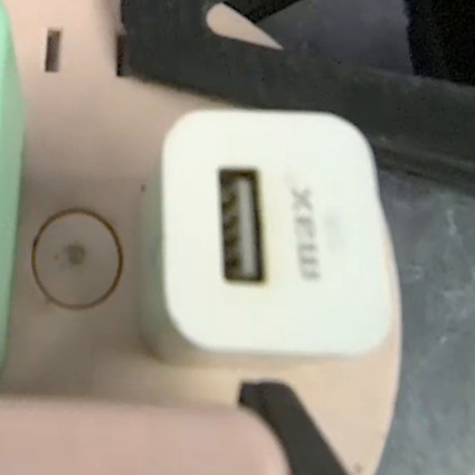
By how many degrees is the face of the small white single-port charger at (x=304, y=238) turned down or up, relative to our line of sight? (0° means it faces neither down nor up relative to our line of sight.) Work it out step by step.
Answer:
Normal (right, down, forward): x=0.25, y=-0.27, z=-0.93
Result: Up by 17 deg
